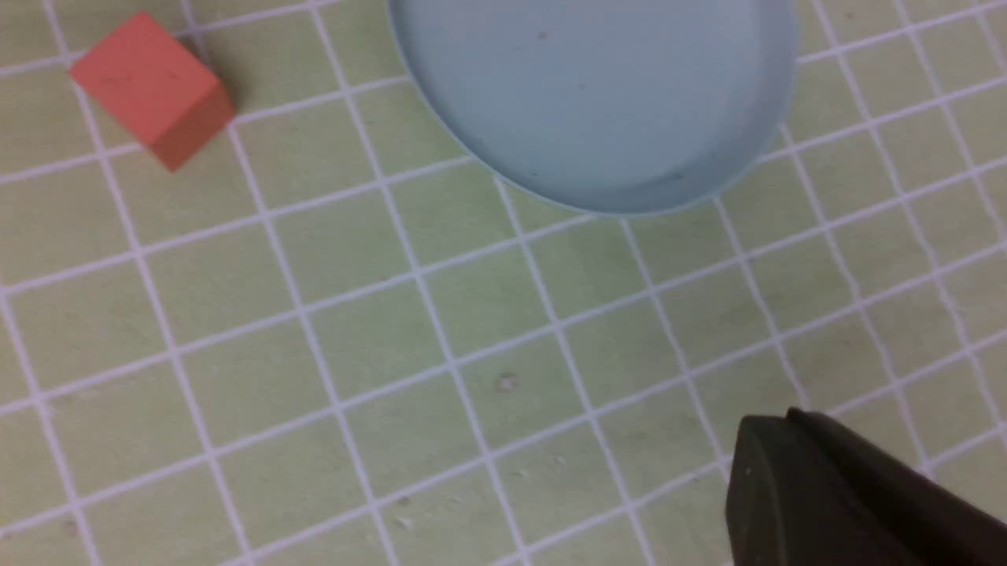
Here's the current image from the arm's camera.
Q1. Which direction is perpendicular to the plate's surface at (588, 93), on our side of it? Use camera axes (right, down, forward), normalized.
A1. [0.19, -0.21, -0.96]

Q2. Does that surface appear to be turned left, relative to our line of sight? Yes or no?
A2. No.

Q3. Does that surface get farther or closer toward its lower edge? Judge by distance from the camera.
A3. Closer.

